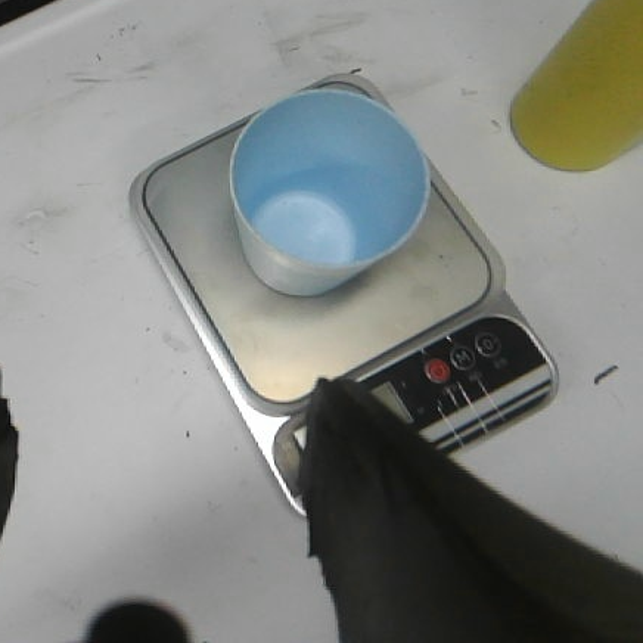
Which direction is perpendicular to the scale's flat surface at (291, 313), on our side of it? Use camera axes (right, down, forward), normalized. x=0.16, y=-0.21, z=-0.96
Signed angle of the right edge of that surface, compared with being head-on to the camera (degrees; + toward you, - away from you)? -7
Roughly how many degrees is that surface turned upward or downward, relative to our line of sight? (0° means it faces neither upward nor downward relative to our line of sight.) 13° up
